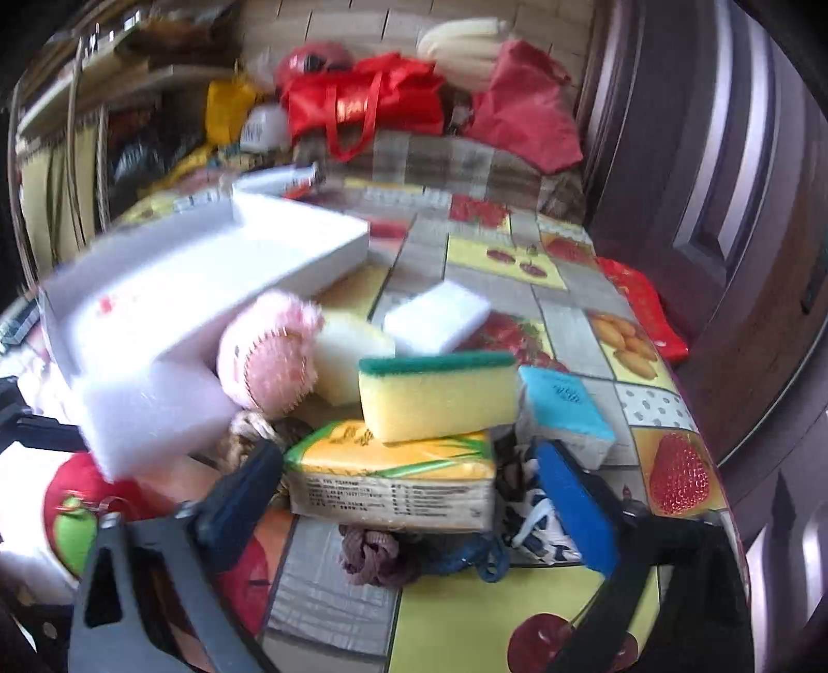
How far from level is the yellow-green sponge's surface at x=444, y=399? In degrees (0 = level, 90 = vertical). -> 47 degrees
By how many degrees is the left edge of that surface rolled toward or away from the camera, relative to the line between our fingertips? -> 7 degrees toward the camera
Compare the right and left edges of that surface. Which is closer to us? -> the left edge
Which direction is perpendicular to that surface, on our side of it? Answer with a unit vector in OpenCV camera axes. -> (0.14, -0.05, -0.99)
